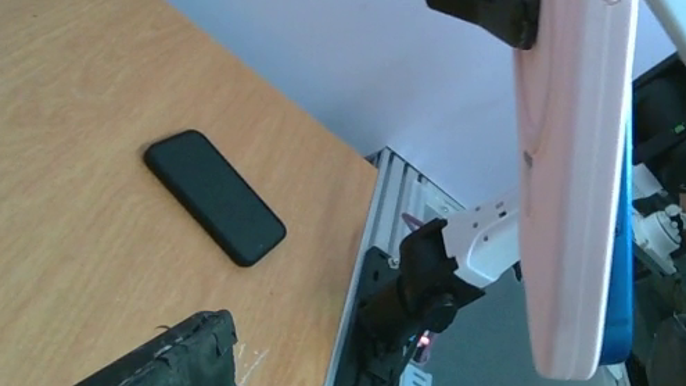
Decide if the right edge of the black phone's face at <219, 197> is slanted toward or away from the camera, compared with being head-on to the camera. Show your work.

Normal (right, down, forward): (0.61, -0.53, -0.59)
Result: Away from the camera.

